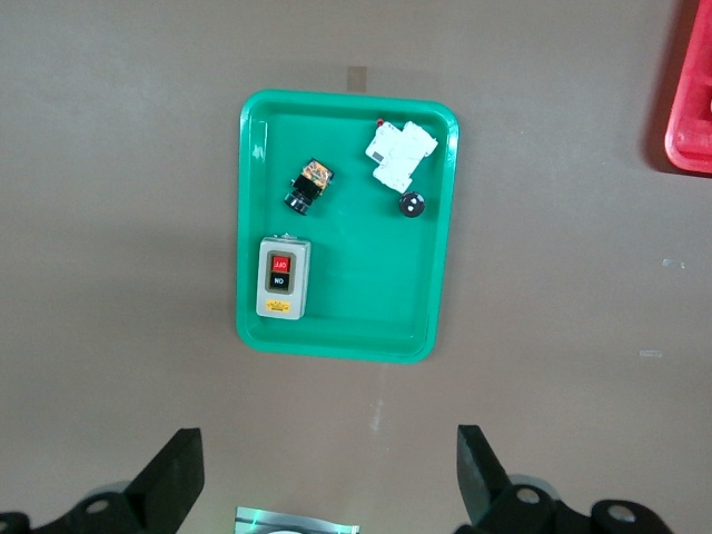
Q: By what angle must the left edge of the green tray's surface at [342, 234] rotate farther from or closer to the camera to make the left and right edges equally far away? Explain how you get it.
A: Normal (right, down, forward): (-0.05, 0.21, -0.98)
Result: turn it closer to the camera by 5°
